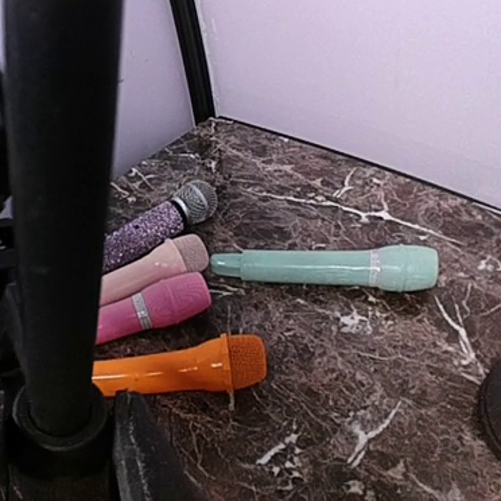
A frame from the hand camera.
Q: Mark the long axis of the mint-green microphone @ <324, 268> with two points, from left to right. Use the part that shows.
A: <210, 262> and <438, 270>
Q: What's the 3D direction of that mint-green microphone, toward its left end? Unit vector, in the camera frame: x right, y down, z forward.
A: [-0.98, -0.05, 0.20]
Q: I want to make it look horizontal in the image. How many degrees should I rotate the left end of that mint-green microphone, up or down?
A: turn it 2° down
